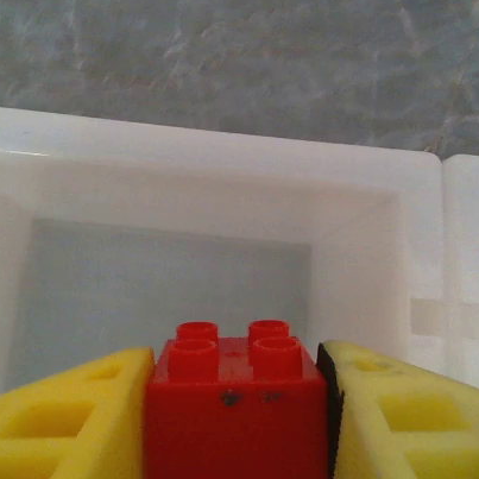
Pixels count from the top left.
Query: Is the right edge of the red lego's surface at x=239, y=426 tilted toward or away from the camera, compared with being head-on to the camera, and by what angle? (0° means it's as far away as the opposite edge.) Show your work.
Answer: Normal (right, down, forward): [0.05, 0.04, -1.00]
Result: 3° away
